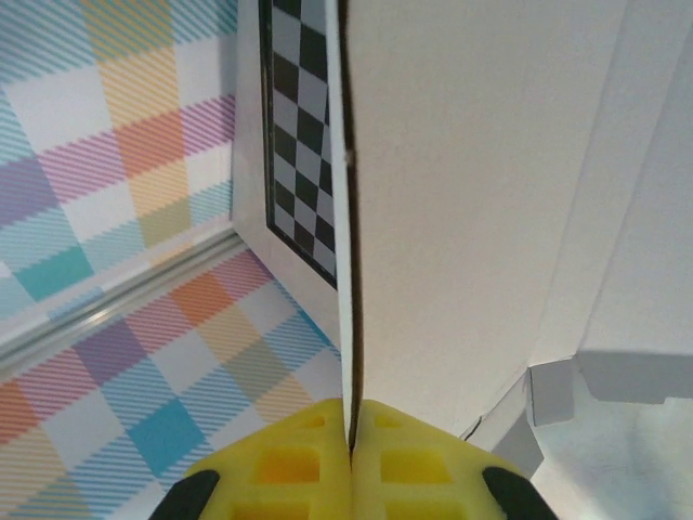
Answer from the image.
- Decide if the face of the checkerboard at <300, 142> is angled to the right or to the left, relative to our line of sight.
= left
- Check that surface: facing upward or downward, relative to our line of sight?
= down
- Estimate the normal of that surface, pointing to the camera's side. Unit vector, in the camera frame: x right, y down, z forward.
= [-0.71, 0.48, -0.52]
